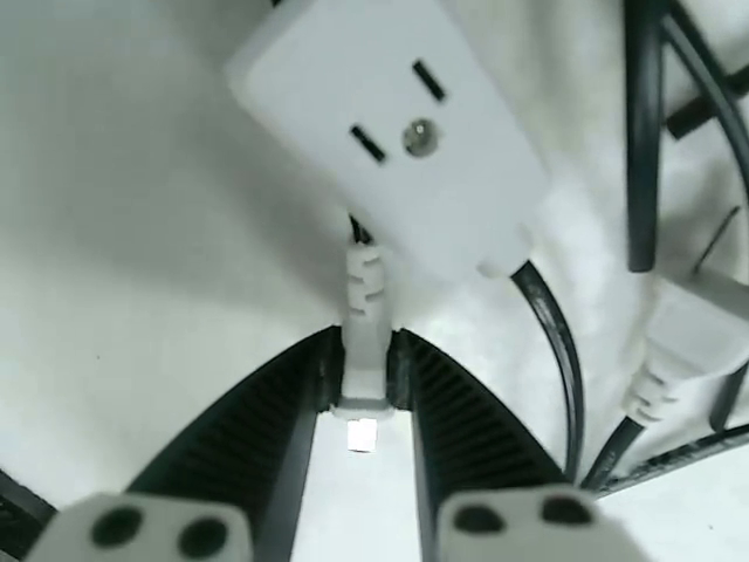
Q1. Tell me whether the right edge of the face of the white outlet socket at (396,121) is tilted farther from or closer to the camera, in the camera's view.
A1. Farther from the camera

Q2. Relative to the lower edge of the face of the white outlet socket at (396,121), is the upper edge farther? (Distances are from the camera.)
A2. No

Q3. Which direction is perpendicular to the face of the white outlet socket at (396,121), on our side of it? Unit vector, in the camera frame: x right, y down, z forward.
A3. (0.28, 0.46, -0.84)

